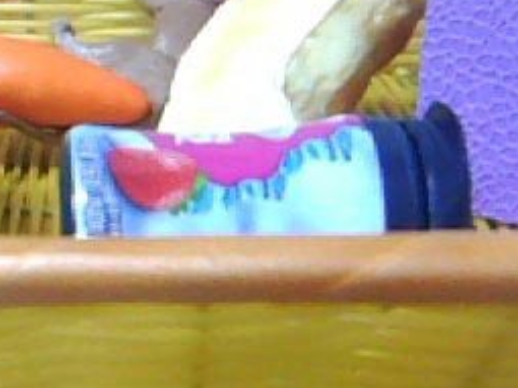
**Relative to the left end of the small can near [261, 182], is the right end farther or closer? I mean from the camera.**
farther

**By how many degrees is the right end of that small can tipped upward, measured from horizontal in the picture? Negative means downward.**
3

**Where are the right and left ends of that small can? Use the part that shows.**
[474, 169] and [60, 192]

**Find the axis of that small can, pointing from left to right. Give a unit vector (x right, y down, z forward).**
(0.99, -0.04, 0.16)

